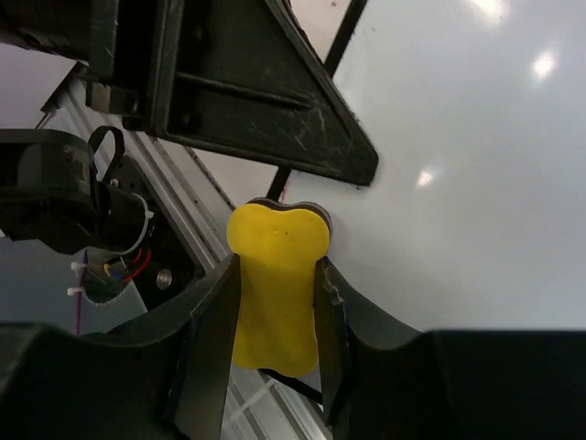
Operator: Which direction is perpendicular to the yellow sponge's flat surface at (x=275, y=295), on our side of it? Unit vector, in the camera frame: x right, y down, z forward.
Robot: (-0.11, 0.27, -0.96)
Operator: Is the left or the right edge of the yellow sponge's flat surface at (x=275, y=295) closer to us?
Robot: The right edge
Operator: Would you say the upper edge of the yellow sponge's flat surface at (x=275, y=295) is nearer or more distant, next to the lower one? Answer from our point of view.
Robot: Nearer
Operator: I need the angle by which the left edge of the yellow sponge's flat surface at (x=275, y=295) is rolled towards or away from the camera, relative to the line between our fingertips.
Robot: 6° away from the camera
